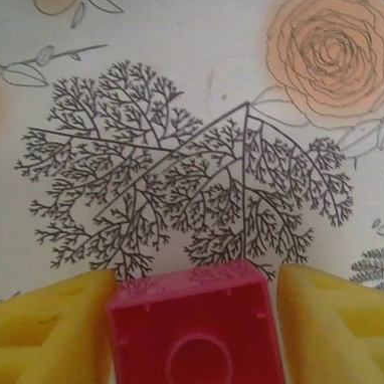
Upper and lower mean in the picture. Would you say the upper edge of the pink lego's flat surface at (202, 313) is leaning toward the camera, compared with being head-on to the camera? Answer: Yes.
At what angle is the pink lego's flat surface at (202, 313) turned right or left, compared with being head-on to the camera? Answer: 4° right.
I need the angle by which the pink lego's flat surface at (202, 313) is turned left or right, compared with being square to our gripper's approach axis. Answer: 3° right.
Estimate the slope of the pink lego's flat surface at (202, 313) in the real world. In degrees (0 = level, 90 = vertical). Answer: 5°.
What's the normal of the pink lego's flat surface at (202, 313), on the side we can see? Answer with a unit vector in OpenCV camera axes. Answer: (0.04, 0.08, -1.00)
